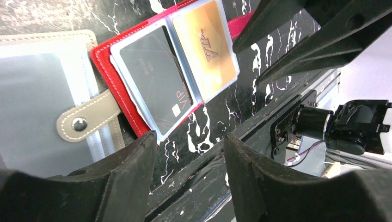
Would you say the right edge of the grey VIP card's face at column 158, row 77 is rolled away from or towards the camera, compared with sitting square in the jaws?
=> away
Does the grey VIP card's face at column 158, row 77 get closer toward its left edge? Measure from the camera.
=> yes
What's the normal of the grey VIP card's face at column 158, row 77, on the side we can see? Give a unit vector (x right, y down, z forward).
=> (0.76, 0.16, -0.63)
